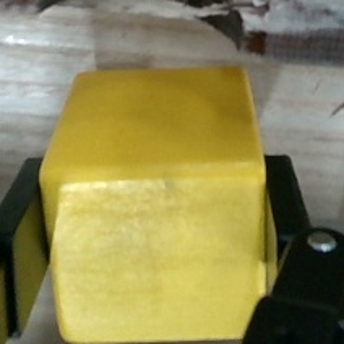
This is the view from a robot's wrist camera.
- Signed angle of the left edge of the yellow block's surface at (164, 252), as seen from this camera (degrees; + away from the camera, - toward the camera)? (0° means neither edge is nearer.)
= 2
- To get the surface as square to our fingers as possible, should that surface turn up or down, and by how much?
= Turn it up by 5 degrees.
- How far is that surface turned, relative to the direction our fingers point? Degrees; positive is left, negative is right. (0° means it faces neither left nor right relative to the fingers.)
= 0
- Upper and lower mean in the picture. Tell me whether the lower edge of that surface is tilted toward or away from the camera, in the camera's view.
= Away from the camera.
